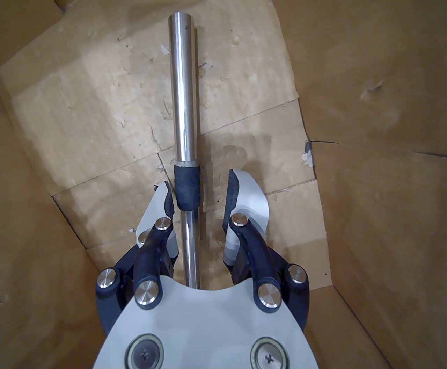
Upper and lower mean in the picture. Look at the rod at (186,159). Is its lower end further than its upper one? yep
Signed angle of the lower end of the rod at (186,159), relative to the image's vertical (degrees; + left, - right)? -2
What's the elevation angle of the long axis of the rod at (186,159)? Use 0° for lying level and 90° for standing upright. 4°
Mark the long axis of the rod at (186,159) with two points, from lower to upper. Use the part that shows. (190,289) and (181,12)
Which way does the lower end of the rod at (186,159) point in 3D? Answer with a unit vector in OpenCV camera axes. x=-0.01, y=0.97, z=0.26
